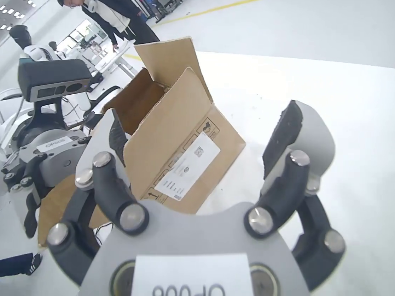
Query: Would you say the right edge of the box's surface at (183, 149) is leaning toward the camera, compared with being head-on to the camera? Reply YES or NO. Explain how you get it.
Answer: Normal (right, down, forward): (0.57, 0.44, -0.69)
Result: NO
